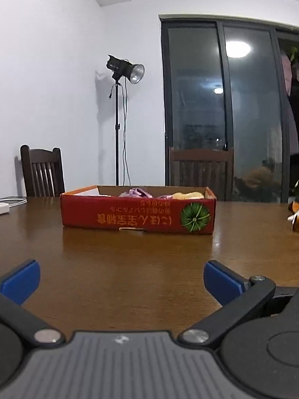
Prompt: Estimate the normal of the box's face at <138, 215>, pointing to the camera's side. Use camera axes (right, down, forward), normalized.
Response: (-0.13, 0.18, -0.97)

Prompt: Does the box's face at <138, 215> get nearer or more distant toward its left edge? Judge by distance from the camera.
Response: More distant

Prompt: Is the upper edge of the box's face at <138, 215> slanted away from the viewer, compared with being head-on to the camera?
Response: No

